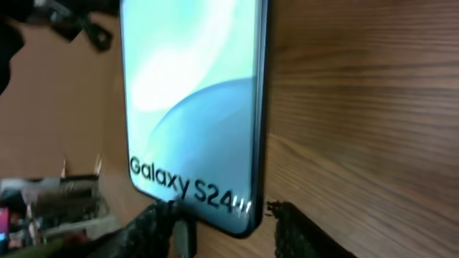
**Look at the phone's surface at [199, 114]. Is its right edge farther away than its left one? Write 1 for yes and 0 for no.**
0

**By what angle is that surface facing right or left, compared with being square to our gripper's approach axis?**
Left by 35°.

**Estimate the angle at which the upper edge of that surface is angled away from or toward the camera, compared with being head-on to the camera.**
Toward by 9°.

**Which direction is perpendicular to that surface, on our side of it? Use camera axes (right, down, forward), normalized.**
(-0.56, 0.17, -0.81)

